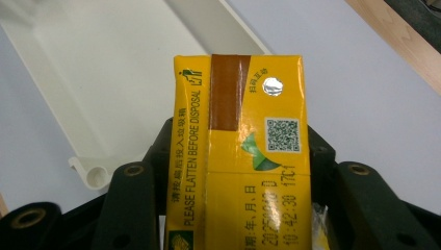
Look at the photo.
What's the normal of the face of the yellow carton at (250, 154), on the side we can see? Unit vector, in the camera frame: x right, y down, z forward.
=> x=-0.03, y=-0.22, z=-0.98
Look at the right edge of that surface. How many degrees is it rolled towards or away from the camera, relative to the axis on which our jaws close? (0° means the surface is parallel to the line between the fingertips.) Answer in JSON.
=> {"direction": "towards", "degrees": 2}
